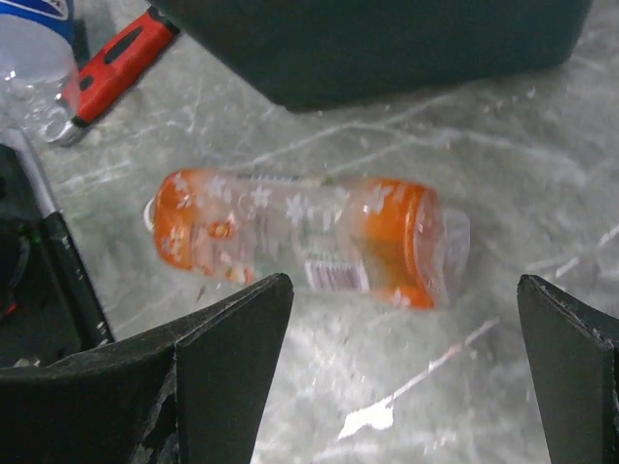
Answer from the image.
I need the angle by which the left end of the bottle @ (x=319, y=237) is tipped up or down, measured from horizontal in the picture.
Up by 7 degrees
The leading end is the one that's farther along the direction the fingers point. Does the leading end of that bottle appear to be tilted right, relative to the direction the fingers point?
No
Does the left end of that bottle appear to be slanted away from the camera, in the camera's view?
Yes
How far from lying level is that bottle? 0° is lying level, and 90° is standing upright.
5 degrees
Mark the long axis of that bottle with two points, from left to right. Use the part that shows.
(x=146, y=214) and (x=468, y=256)
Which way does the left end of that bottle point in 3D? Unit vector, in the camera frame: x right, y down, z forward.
(-0.85, -0.11, 0.52)
